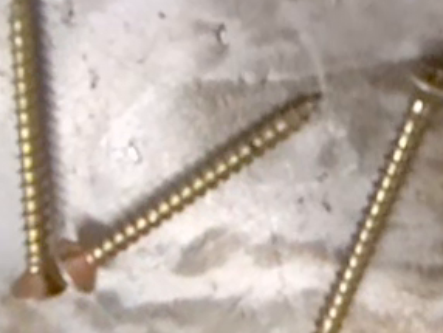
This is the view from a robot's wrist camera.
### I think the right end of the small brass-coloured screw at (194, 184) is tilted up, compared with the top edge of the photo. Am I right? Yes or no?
yes

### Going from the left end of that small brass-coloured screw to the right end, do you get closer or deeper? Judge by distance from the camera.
closer

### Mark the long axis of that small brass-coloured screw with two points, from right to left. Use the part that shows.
(318, 96) and (65, 276)

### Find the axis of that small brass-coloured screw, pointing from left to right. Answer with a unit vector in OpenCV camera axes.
x=0.79, y=-0.52, z=-0.33

